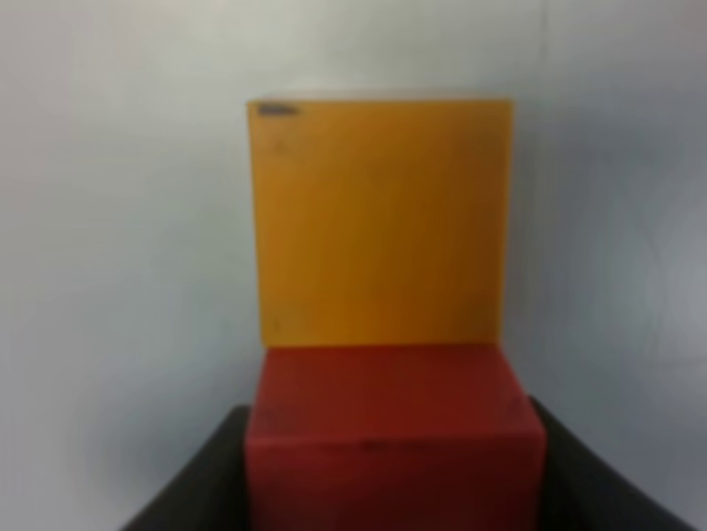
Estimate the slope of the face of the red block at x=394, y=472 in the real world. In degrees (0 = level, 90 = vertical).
1 degree
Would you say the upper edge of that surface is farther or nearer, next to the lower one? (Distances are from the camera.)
nearer
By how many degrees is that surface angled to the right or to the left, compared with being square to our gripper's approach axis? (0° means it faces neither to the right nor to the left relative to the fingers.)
0 degrees
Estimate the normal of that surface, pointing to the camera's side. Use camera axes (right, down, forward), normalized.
(0.03, 0.28, -0.96)
